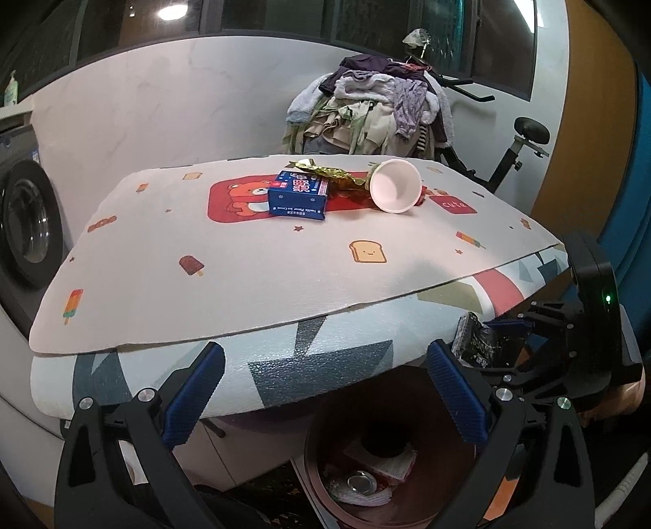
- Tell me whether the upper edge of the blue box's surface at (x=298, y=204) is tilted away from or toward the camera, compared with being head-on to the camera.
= toward
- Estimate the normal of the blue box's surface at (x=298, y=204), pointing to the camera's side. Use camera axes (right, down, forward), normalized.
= (-0.05, 0.62, -0.78)
